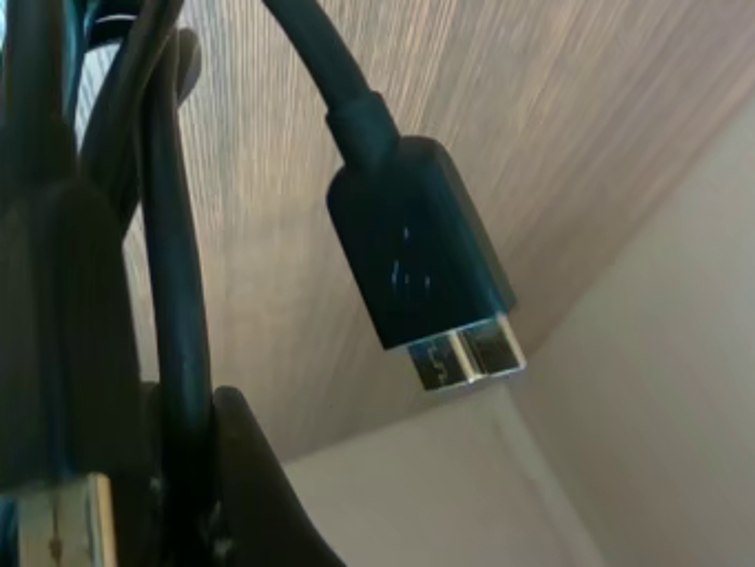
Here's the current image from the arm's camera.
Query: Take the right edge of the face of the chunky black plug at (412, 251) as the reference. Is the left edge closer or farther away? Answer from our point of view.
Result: farther away
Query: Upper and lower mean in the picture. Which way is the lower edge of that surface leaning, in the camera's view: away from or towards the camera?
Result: away
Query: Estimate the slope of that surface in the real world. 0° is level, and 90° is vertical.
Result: 69°
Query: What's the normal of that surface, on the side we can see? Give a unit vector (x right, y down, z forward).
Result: (-0.36, 0.22, -0.91)
